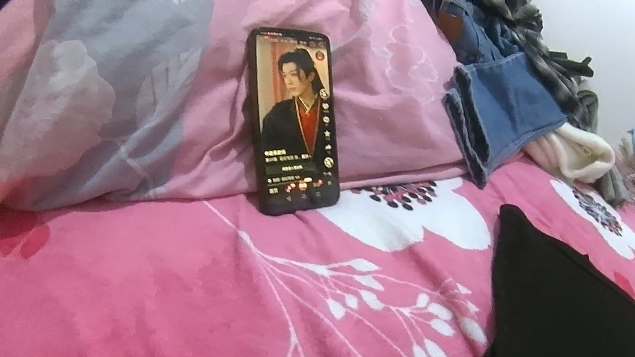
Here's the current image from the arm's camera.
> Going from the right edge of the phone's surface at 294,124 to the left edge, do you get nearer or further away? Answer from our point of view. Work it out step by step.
Normal (right, down, forward): [0.52, -0.05, -0.86]
Result: Nearer.
